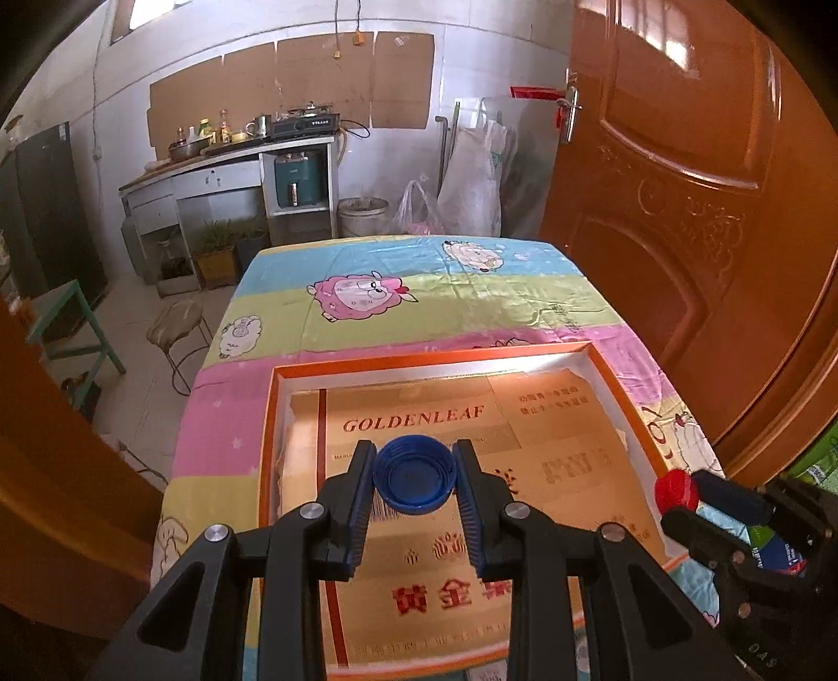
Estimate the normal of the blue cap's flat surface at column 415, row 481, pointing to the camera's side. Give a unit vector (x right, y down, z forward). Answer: (0.04, -0.48, -0.88)
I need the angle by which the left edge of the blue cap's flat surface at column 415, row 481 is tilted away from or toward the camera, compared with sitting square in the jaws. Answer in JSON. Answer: {"direction": "toward", "degrees": 1}
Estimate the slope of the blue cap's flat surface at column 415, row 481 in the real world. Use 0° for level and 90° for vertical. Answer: 21°
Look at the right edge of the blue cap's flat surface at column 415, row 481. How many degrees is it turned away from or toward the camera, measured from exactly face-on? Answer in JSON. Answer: {"direction": "away", "degrees": 2}
